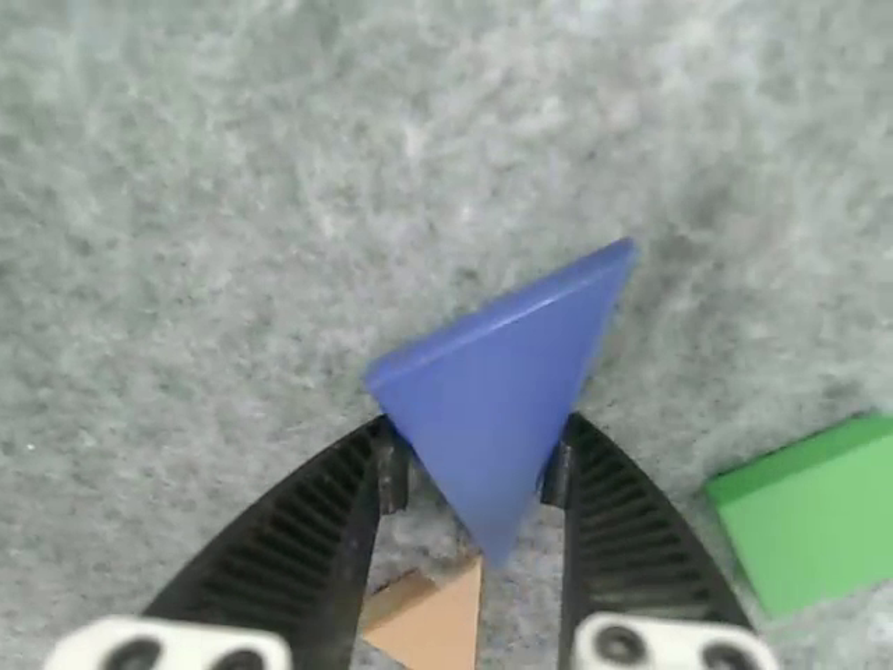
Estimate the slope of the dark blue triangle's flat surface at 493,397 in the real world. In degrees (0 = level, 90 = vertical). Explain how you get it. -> Normal (right, down, forward): [0.08, 0.48, -0.87]
Up: [-0.01, 0.43, -0.90]
Result: 7 degrees
